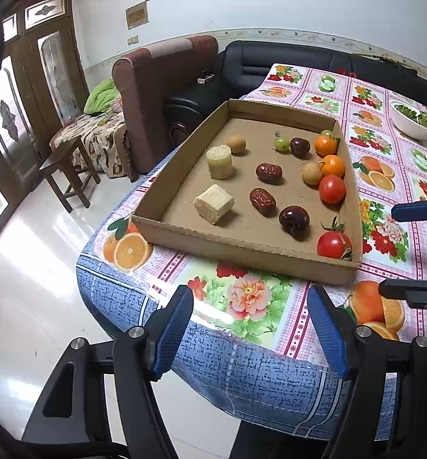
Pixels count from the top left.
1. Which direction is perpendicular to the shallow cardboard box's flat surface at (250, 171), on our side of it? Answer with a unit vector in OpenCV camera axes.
(-0.12, -0.61, -0.78)
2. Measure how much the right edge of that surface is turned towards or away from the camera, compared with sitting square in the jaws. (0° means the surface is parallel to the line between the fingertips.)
0 degrees
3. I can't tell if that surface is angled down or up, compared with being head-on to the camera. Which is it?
up
